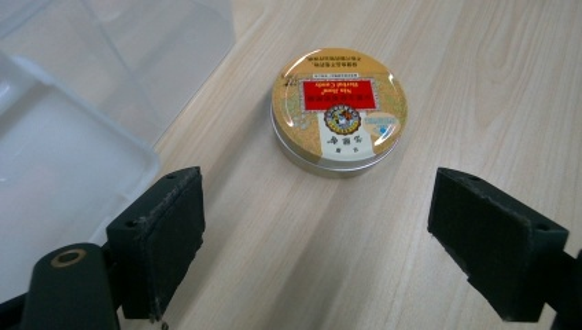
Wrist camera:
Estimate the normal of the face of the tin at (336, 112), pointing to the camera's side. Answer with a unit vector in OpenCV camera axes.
(0.04, -0.40, -0.92)
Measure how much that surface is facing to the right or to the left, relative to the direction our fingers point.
3 deg right
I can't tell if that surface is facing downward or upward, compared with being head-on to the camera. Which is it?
up
